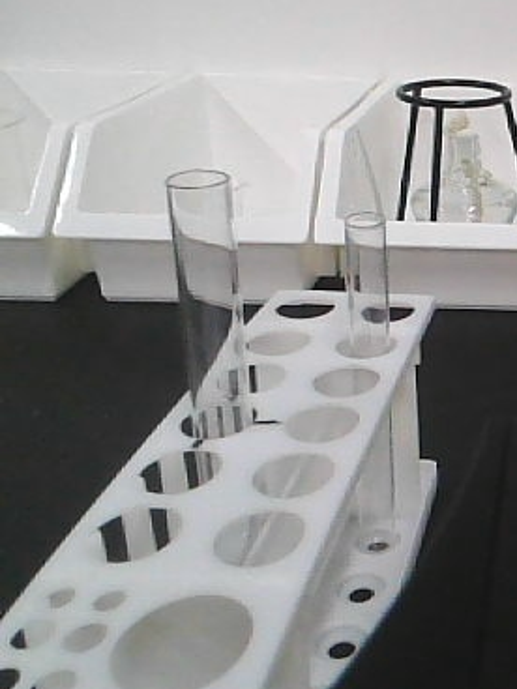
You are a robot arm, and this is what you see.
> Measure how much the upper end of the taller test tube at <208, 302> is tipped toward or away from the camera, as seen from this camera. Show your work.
Ends: upper <192, 169>; lower <224, 436>
Axis, lower to upper (right, down, forward): x=-0.10, y=-0.87, z=-0.49
Result: 27° toward the camera.
